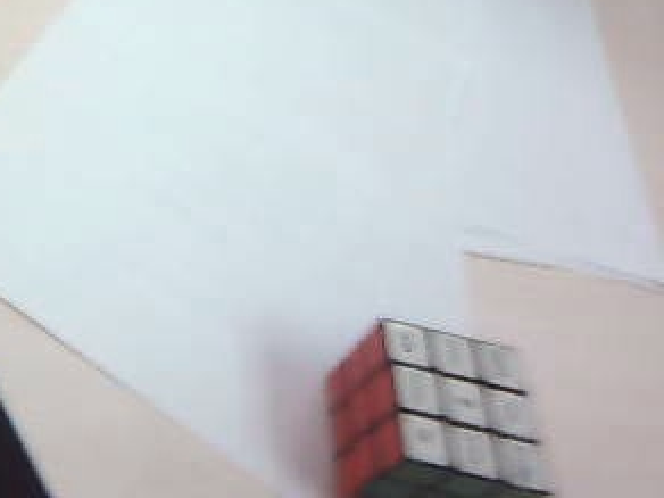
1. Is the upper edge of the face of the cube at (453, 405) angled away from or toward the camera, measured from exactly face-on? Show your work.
Normal (right, down, forward): x=0.42, y=-0.52, z=-0.75
Result: away
